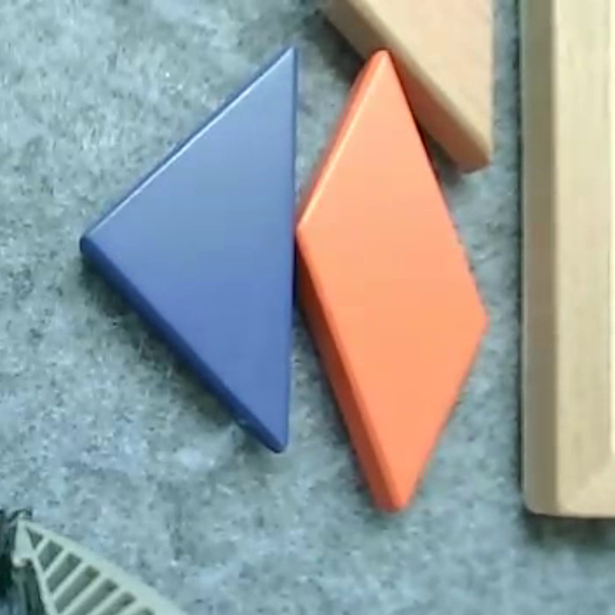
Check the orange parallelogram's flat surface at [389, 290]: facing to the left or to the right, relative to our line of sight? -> right
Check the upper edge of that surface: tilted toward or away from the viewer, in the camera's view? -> away
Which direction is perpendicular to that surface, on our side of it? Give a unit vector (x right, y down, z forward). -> [0.37, -0.15, -0.92]
